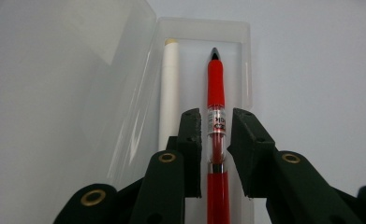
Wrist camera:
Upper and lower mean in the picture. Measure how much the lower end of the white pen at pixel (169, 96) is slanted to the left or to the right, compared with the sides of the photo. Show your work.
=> Ends: lower (167, 151); upper (172, 39)
Result: 2° left
